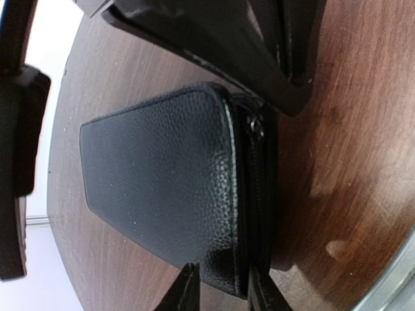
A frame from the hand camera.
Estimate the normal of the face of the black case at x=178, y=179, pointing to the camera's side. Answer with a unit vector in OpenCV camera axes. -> [-0.70, 0.11, -0.71]
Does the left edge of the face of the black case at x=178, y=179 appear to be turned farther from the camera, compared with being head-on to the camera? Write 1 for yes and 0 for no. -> 1
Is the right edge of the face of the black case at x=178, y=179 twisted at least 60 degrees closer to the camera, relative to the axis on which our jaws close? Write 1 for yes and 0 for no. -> 0
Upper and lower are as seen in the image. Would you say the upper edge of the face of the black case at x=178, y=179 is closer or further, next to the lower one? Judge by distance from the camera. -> Closer
